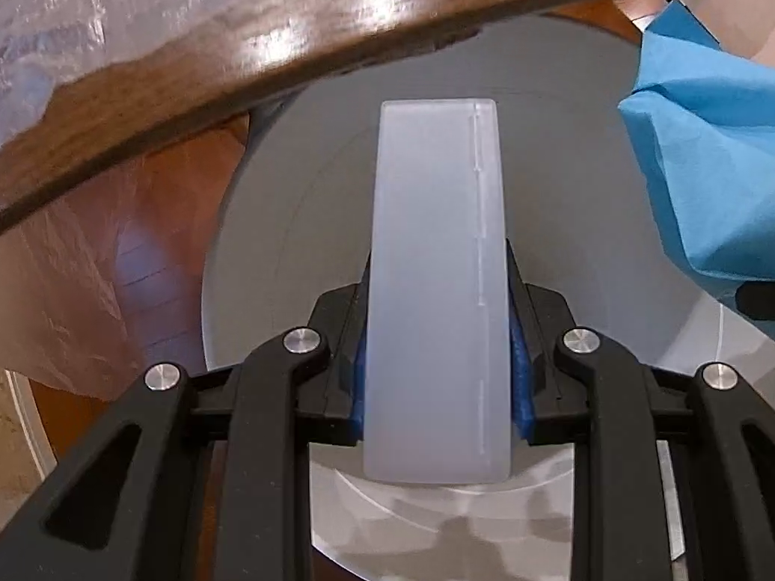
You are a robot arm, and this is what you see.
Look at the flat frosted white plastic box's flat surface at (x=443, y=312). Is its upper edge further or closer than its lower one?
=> Further
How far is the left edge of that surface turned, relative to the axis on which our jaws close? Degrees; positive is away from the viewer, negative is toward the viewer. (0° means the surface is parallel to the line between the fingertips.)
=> 4
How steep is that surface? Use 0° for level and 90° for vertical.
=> 11°
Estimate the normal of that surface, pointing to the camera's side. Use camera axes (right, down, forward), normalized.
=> (-0.16, -0.22, -0.96)
